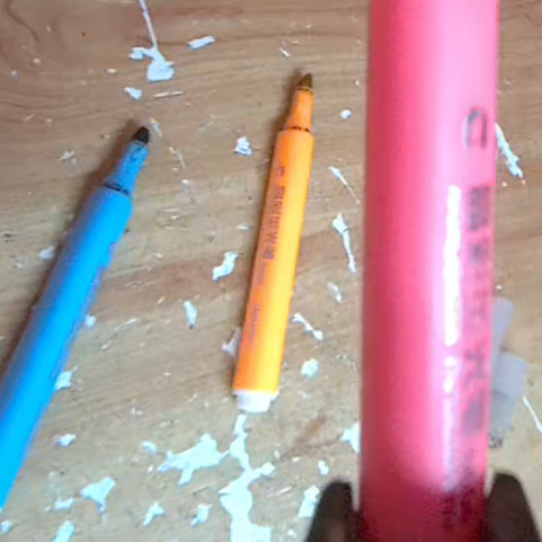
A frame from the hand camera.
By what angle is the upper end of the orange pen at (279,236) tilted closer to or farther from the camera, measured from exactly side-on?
13° farther from the camera
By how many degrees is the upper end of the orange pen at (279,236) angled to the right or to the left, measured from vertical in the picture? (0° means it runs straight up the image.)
9° to the right
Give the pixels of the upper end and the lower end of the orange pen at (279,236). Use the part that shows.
(306,74) and (251,412)
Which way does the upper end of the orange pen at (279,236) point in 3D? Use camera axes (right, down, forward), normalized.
[0.16, -0.97, 0.18]
